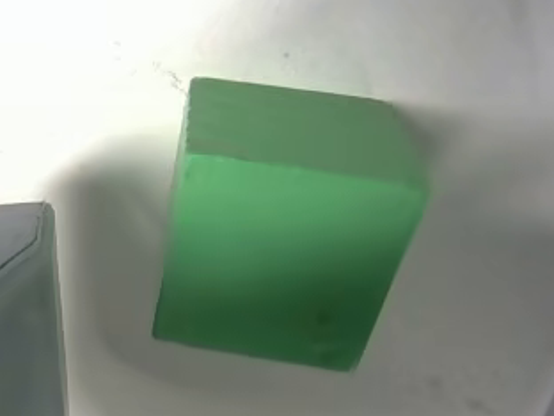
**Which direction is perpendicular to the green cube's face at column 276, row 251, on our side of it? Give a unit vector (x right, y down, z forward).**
(0.09, 0.44, -0.89)

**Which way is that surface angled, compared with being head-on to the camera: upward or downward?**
Down.

